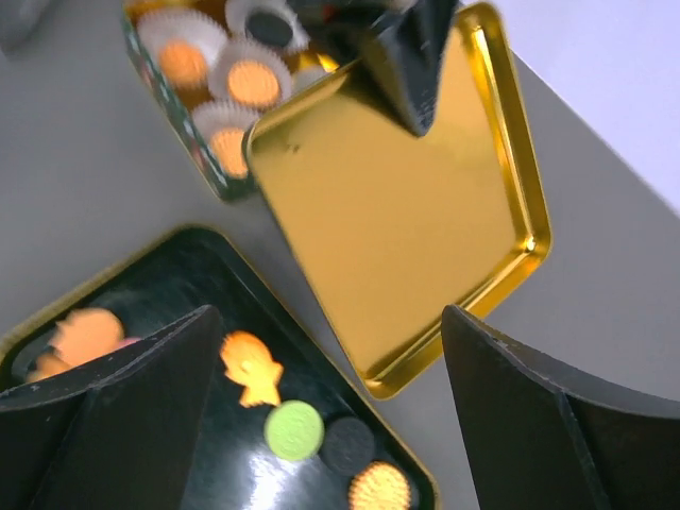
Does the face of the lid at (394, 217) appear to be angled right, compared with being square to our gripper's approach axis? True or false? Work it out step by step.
Normal (right, down, forward): [0.51, 0.23, -0.83]
Fingers: [0.00, -0.76, 0.65]
Result: True
